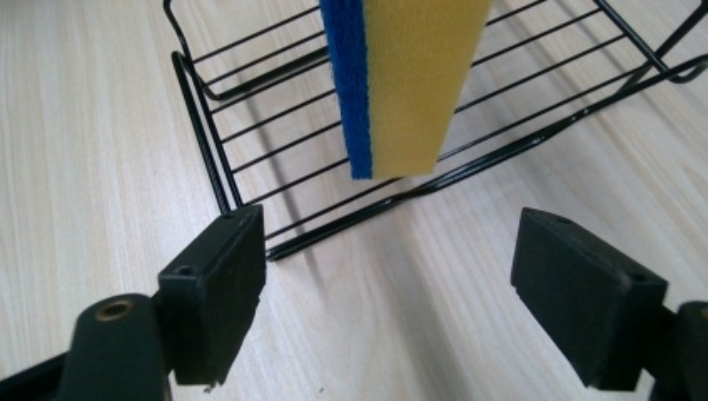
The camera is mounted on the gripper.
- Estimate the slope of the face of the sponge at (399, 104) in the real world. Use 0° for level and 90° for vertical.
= 87°
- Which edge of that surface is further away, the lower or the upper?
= Lower
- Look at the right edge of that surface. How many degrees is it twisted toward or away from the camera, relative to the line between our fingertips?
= 4° away
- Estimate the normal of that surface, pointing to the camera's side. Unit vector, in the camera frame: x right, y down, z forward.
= x=0.07, y=0.92, z=-0.38
